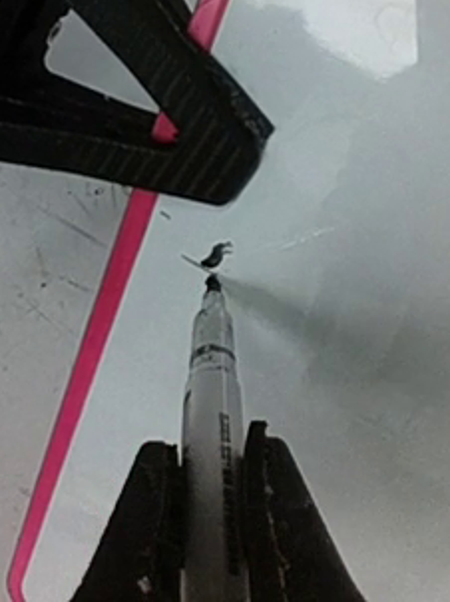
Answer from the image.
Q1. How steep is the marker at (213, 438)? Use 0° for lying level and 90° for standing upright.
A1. 31°

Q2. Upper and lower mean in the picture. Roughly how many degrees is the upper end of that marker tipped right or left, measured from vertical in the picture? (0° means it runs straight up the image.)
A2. 0°

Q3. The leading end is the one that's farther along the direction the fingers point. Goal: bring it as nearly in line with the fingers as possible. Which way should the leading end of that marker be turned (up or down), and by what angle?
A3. turn it 11° up

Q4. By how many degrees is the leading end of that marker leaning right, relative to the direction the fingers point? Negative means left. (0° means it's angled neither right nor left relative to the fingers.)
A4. 1

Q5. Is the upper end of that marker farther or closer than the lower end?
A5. farther

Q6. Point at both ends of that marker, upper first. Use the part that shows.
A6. (213, 276) and (213, 601)

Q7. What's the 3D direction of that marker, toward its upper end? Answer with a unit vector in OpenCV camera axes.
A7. x=-0.02, y=-0.51, z=0.86

